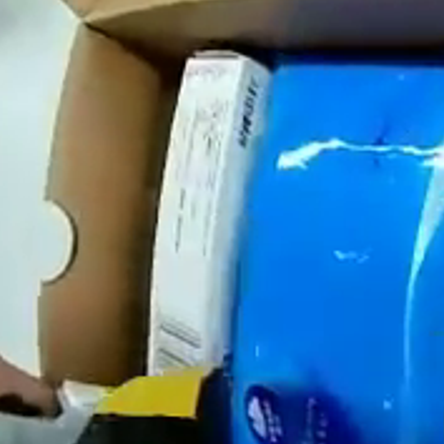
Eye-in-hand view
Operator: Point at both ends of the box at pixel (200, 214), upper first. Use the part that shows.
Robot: (229, 52) and (188, 378)
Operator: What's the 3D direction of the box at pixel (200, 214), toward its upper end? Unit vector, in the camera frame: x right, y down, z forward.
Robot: (0.14, -0.98, -0.12)
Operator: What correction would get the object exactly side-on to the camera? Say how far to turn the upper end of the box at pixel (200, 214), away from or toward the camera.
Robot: Turn it away from the camera by 7°.
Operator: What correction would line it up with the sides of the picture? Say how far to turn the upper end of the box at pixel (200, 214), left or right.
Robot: Turn it left by 7°.
